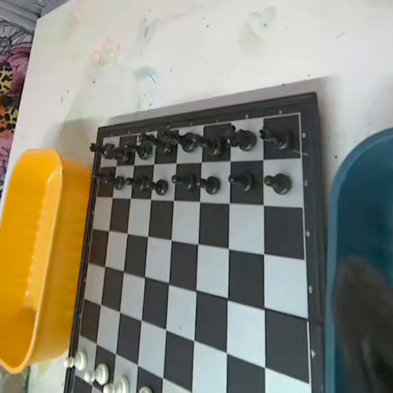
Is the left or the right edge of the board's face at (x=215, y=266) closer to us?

Right.

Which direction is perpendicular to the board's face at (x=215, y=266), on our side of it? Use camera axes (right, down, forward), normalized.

x=-0.66, y=-0.10, z=-0.74

